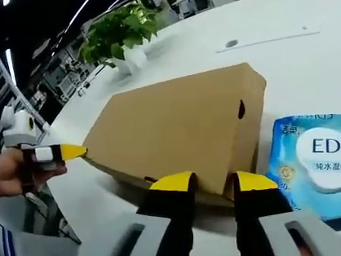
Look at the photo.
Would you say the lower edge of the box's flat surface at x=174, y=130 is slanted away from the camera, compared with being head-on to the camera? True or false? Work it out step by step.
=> Normal (right, down, forward): [-0.58, -0.50, -0.64]
Result: False
